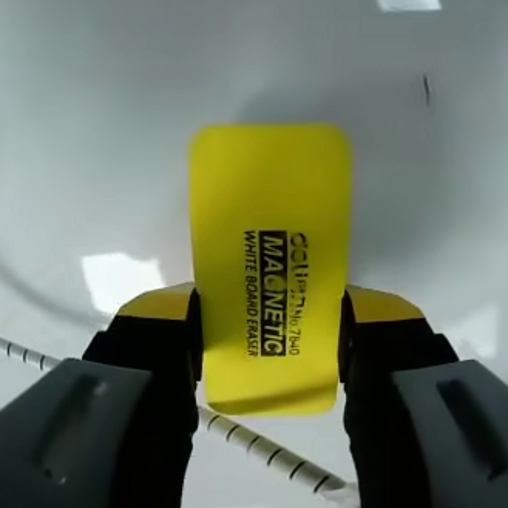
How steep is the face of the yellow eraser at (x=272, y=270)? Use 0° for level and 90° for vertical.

4 degrees

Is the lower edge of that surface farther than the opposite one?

Yes

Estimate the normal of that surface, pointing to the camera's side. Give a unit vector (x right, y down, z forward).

[-0.03, 0.29, -0.96]

